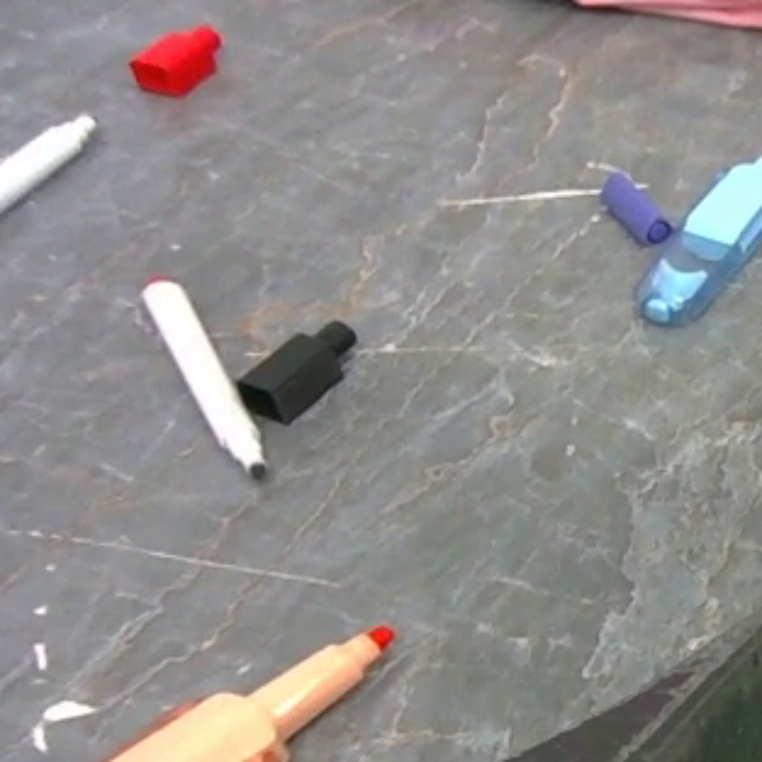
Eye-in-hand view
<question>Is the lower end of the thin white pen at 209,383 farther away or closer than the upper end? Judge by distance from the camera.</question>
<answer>closer</answer>
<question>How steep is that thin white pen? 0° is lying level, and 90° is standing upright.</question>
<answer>2 degrees</answer>
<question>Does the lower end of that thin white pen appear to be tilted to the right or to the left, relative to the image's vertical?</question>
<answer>to the right</answer>
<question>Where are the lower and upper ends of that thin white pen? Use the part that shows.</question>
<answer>260,479 and 153,280</answer>
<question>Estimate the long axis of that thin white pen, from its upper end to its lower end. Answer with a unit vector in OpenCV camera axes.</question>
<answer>(0.32, 0.61, -0.72)</answer>
